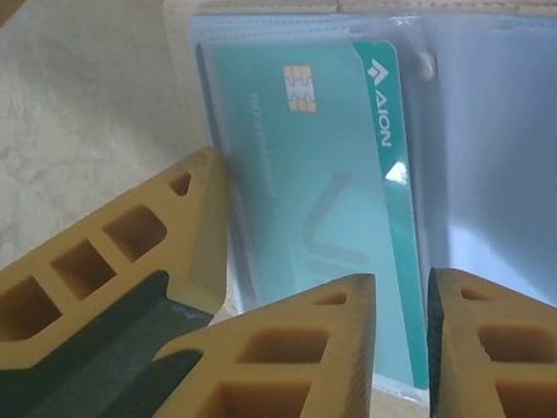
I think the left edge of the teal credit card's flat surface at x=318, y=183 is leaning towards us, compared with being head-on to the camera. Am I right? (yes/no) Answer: no
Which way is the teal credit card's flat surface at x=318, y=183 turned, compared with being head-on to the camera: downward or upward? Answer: downward
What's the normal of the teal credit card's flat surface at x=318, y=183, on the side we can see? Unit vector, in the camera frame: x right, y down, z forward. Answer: [-0.67, 0.42, -0.61]
